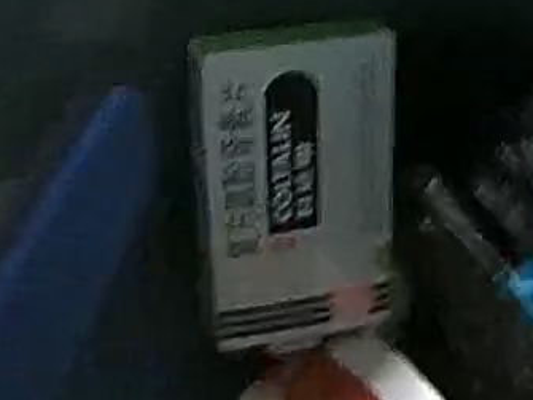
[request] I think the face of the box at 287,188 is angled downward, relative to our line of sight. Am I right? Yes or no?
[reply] yes
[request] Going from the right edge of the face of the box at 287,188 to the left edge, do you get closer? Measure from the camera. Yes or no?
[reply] yes
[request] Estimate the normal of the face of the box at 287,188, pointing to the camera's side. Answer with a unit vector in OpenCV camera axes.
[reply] x=0.29, y=0.46, z=-0.84
